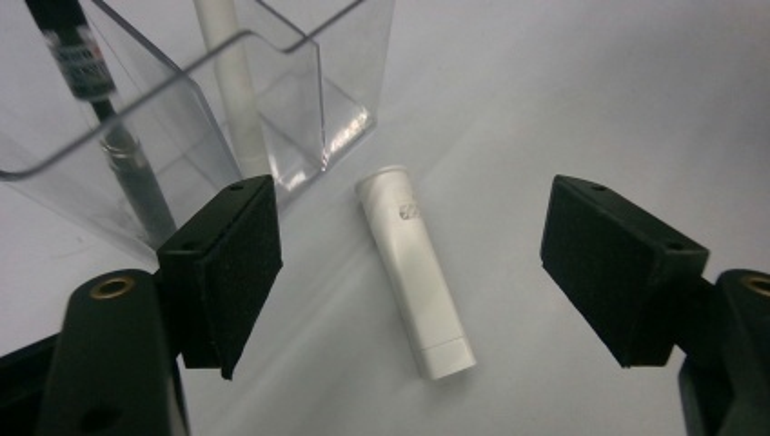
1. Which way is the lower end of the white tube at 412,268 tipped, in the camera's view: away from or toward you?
toward
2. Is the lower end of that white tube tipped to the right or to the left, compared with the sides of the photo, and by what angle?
right by 20°
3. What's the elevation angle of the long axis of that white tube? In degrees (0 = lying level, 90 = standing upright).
3°
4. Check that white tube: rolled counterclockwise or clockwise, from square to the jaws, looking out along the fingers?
CCW
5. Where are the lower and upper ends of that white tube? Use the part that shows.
450,373 and 376,170
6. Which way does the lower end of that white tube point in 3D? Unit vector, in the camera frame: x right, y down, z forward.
x=0.32, y=0.90, z=-0.29
